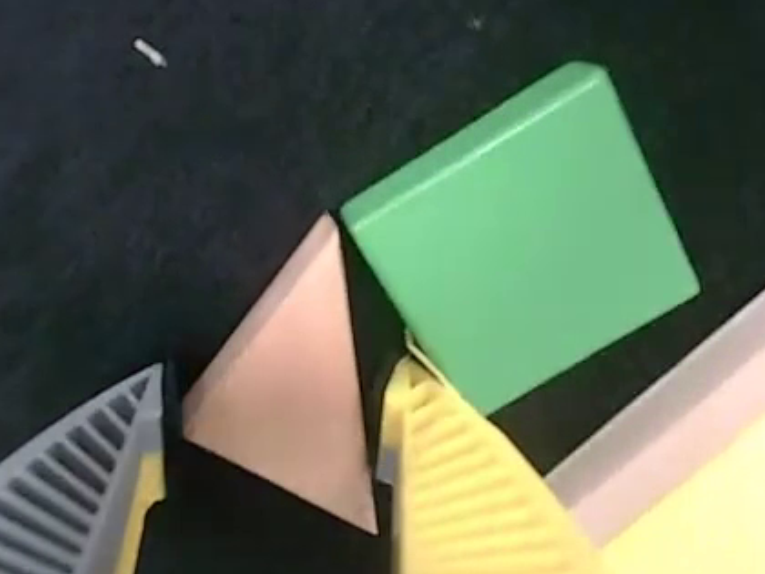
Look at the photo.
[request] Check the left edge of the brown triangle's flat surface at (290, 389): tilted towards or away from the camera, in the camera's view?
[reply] Towards
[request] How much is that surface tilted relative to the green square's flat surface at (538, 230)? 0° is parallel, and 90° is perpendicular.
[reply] 3 degrees
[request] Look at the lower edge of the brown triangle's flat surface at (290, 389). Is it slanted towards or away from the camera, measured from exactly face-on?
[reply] Away
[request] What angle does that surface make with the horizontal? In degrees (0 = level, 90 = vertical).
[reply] 1 degree
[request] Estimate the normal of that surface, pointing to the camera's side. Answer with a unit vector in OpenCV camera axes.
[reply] [0.27, 0.39, -0.88]
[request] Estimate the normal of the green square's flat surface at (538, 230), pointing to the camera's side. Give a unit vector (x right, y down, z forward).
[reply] [0.26, 0.34, -0.91]
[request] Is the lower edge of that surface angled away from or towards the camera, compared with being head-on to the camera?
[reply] Away
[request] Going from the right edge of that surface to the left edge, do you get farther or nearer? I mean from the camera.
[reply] Nearer
